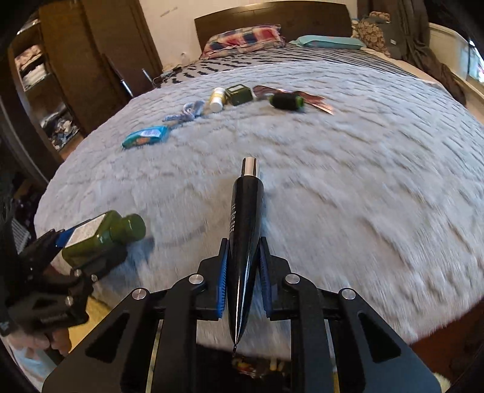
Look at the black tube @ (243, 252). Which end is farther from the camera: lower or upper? the upper end
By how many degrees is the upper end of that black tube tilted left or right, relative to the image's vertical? right by 4 deg
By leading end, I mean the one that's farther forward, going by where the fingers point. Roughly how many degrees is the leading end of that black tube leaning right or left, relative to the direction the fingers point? right by 5 deg
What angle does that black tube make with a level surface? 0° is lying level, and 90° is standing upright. 1 deg
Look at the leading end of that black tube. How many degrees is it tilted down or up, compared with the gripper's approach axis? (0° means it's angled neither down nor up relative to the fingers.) up by 37 deg
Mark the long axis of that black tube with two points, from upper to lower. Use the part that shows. (249, 157) and (235, 345)
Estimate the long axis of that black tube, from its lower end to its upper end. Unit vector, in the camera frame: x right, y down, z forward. (0.07, -0.78, 0.63)
